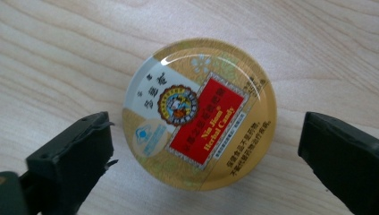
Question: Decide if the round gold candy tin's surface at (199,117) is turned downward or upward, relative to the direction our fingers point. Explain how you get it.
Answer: Normal (right, down, forward): (0.05, 0.14, -0.99)
Fingers: (-0.01, -0.31, 0.95)
Result: up

